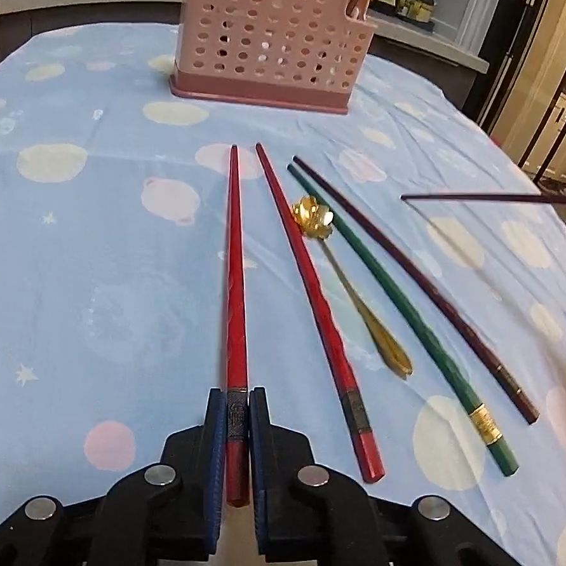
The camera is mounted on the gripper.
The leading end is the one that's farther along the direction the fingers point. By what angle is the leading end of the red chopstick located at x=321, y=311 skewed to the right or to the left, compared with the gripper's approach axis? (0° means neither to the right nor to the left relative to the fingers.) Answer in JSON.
{"direction": "left", "degrees": 11}
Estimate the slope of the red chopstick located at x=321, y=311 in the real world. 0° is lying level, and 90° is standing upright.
1°.
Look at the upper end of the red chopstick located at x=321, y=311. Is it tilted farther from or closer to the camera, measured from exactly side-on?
Farther.
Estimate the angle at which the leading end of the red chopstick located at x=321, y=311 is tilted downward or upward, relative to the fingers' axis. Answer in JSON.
{"direction": "up", "degrees": 36}
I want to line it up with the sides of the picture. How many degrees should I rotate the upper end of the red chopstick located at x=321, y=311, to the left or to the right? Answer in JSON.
{"turn": "right", "degrees": 19}
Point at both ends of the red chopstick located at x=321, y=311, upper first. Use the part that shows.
x=256, y=144 and x=376, y=481
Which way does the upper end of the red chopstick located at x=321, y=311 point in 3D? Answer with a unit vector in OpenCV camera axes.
[-0.23, -0.75, 0.62]
